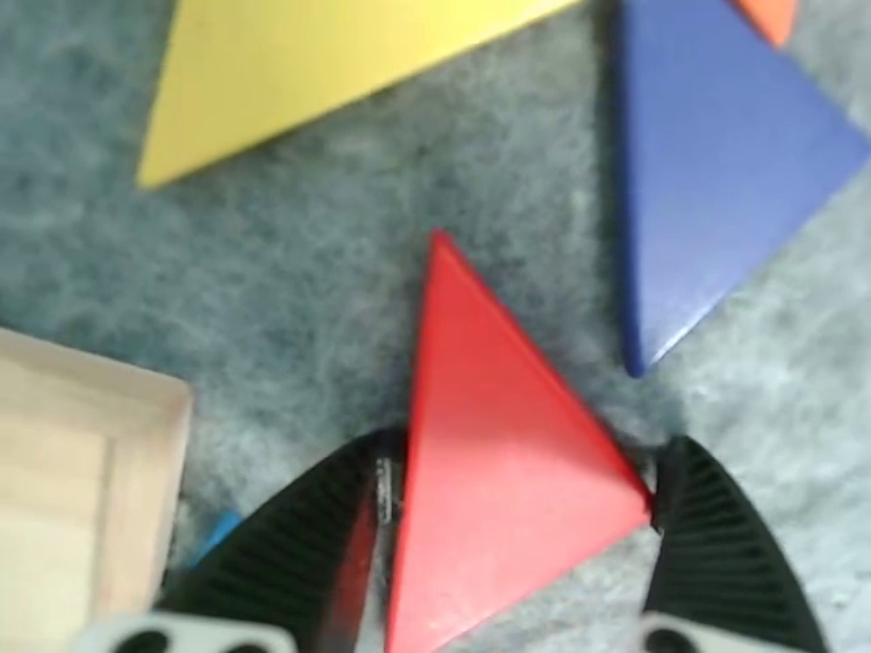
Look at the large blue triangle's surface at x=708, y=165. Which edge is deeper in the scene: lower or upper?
The lower edge

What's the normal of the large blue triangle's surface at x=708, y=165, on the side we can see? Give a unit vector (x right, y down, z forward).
(-0.08, 0.39, -0.92)

